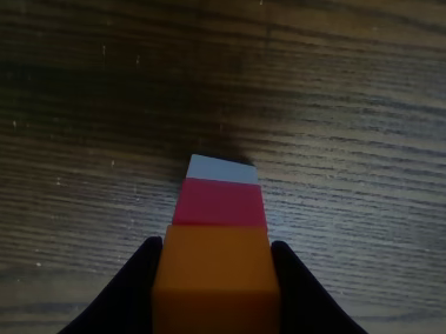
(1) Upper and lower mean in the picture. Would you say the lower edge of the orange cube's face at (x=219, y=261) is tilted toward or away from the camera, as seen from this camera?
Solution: Toward
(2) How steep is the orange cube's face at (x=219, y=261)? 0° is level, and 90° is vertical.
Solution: 83 degrees
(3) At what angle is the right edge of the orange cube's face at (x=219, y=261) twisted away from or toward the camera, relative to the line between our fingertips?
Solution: Away by 2 degrees
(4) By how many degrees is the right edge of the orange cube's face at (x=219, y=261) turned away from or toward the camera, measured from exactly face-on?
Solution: Away by 3 degrees
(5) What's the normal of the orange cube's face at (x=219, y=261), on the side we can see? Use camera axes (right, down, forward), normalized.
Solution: [0.04, -0.88, -0.47]
